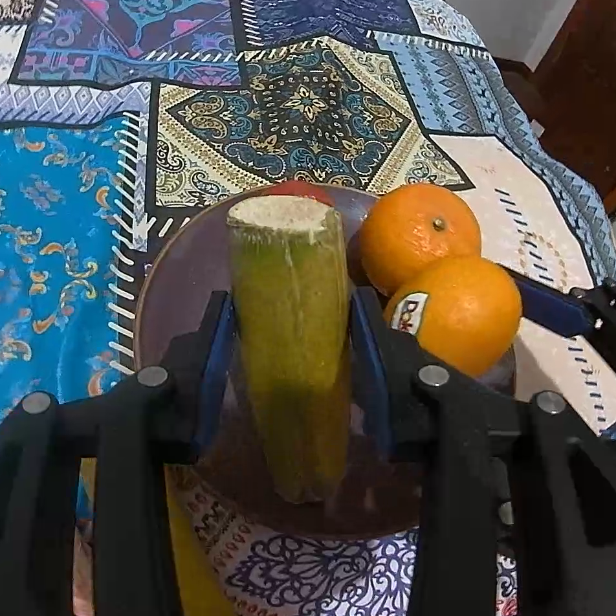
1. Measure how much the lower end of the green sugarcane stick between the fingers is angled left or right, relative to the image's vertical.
5° right
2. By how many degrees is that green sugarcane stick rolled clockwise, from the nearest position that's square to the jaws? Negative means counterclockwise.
-4
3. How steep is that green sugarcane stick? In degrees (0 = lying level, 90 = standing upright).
48°
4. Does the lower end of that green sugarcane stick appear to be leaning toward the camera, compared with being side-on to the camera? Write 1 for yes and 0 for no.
0
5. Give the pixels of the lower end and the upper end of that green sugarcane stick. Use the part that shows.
(306,502) and (279,194)
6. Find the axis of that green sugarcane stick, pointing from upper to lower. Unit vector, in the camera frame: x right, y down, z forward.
[0.06, 0.90, 0.44]
